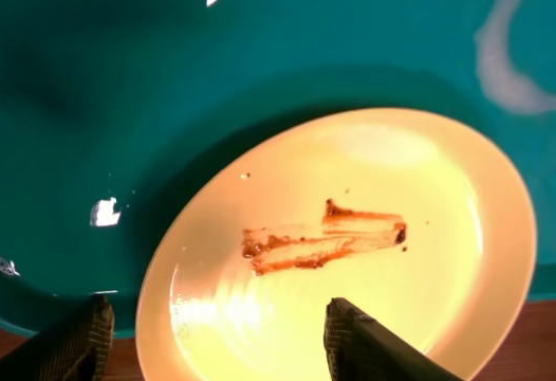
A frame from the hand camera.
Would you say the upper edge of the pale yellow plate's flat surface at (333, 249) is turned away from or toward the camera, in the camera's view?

toward the camera

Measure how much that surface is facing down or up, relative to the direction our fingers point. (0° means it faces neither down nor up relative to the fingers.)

up by 2°

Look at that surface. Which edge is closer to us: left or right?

the left edge

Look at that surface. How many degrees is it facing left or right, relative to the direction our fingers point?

right by 8°

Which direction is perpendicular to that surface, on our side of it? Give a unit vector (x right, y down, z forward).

x=0.28, y=0.40, z=-0.87

